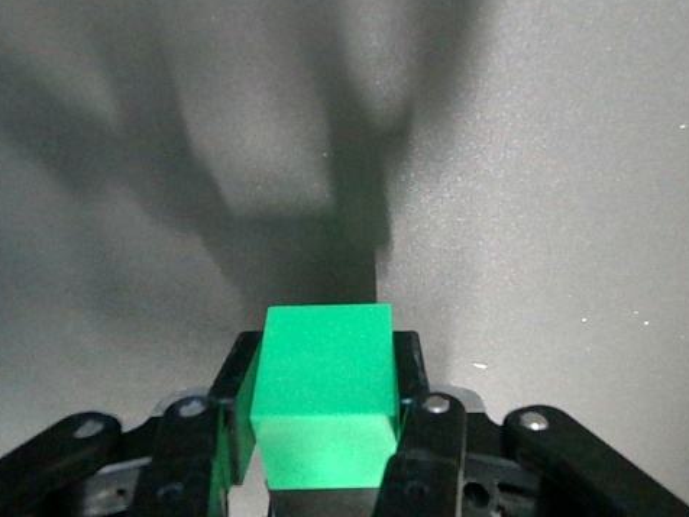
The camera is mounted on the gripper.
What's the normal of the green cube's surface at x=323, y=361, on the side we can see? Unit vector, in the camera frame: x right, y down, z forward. [-0.05, -0.70, -0.71]
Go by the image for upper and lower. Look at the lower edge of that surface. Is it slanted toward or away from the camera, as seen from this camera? Toward.
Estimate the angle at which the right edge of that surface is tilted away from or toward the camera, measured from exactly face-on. 6 degrees toward.
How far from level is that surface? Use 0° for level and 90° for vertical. 88 degrees.
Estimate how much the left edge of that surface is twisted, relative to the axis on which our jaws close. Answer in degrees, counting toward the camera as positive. -1
